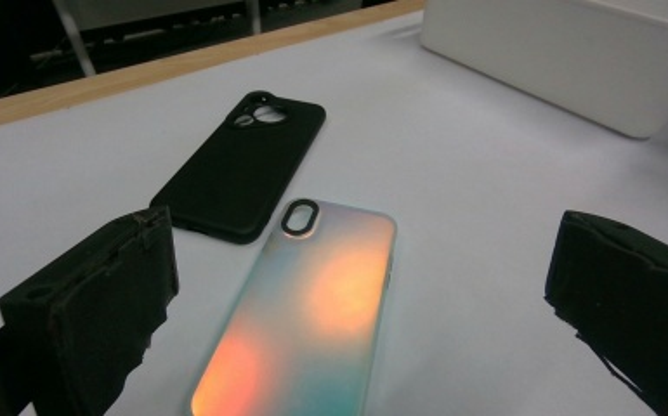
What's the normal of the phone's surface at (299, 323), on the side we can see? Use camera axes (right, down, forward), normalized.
[0.07, -0.68, -0.73]
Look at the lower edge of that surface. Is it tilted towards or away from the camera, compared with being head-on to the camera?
Towards the camera.
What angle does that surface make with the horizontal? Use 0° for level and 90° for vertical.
2 degrees.
